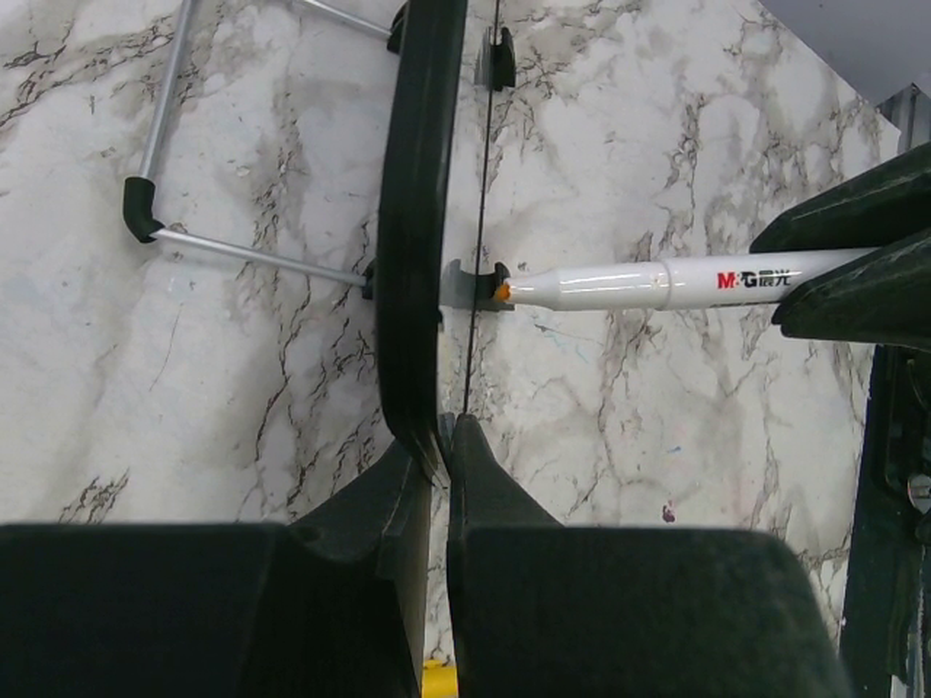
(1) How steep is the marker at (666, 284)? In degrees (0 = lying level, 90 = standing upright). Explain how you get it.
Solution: Ends: right (873, 268); left (495, 297)
Axis, left to right (right, down, forward): x=0.99, y=-0.09, z=0.12
Up: x=0.40, y=-0.27, z=-0.88
Result: 18 deg.
